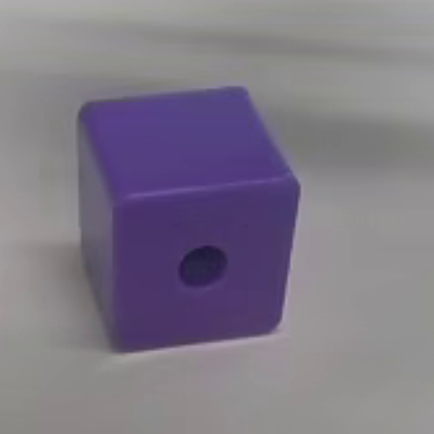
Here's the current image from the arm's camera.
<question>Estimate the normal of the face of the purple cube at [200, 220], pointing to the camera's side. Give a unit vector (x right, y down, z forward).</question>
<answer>[0.25, 0.47, -0.85]</answer>
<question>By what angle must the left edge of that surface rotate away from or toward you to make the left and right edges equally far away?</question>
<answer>turn it 15° away from me</answer>
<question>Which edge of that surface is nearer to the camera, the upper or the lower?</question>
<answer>upper</answer>
